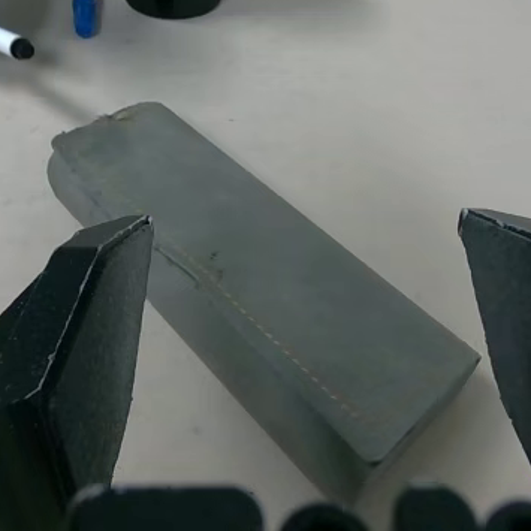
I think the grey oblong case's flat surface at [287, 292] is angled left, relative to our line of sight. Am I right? no
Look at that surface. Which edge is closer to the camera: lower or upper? lower
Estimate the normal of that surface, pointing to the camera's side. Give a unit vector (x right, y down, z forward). (0.14, -0.66, -0.73)
